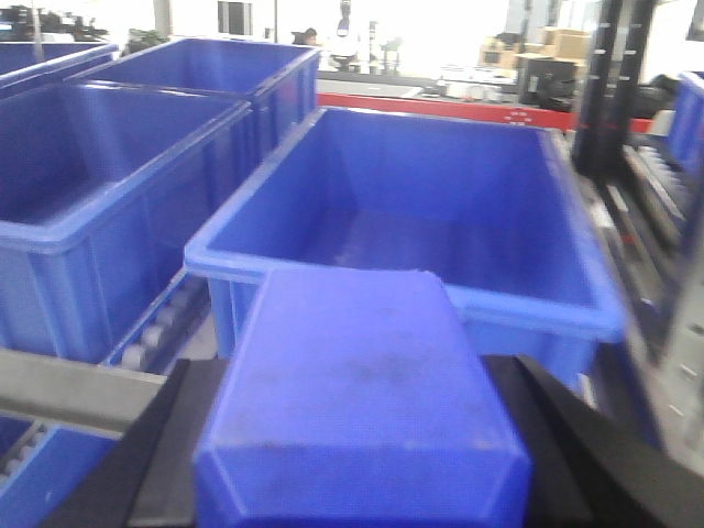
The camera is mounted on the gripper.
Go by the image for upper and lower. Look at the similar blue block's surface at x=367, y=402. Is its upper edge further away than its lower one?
yes
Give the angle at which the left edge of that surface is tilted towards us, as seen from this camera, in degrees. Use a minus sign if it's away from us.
3
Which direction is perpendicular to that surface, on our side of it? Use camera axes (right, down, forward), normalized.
(0.02, -0.91, -0.42)
